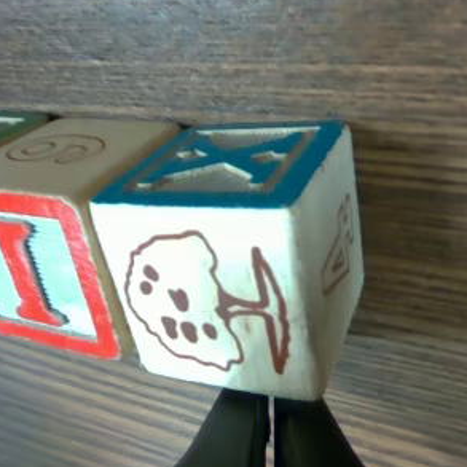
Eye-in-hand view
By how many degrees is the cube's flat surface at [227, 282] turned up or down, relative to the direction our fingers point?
2 deg down
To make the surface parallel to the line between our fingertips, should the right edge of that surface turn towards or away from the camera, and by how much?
turn it 17 deg away from the camera
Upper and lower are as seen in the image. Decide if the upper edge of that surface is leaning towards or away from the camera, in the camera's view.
towards
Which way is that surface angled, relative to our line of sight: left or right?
left
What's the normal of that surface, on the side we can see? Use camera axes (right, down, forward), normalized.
[-0.36, 0.49, -0.79]
